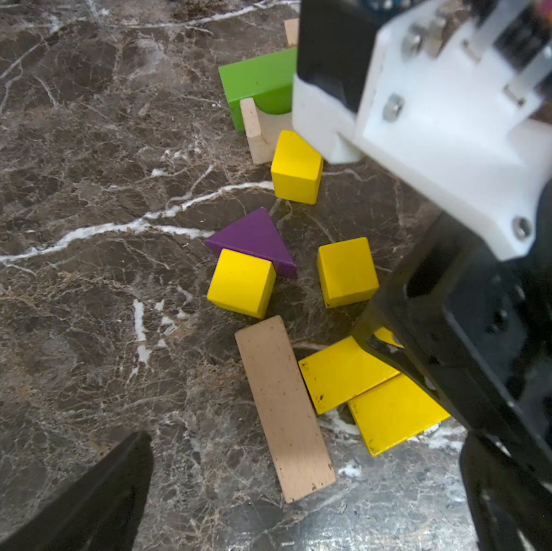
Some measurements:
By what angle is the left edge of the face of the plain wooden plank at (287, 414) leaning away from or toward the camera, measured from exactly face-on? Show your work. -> Normal (right, down, forward): x=-0.10, y=-0.26, z=-0.96
Result: 3 degrees away.
